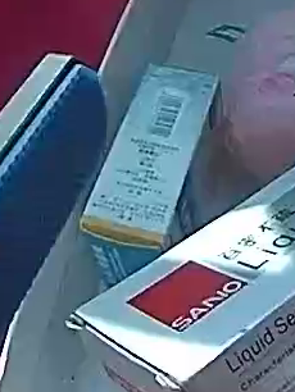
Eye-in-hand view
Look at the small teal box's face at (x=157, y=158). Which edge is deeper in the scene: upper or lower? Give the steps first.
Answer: Normal (right, down, forward): (-0.13, -0.56, -0.82)
Result: The upper edge.
